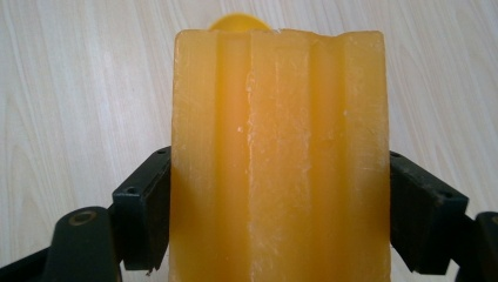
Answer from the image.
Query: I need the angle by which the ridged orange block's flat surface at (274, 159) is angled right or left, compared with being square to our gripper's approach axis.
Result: left by 2°
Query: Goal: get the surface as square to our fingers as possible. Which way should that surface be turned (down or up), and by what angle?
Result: turn it down by 20°
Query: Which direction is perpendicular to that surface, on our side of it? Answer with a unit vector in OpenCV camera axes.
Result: x=-0.02, y=-0.05, z=-1.00
